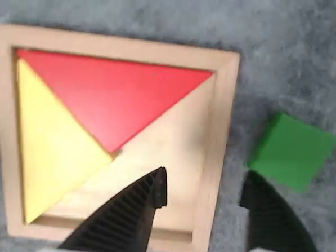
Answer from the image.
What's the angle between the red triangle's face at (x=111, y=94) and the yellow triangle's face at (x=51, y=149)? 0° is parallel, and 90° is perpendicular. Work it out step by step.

Normal (right, down, forward): (-0.08, 0.23, -0.97)
Other normal: (-0.09, 0.21, -0.97)
Result: 1°

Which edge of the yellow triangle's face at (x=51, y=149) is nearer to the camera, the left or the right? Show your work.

Normal (right, down, forward): (-0.09, 0.21, -0.97)
Result: right

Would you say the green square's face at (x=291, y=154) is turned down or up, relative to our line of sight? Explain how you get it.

Normal (right, down, forward): (-0.07, 0.21, -0.98)
Result: down

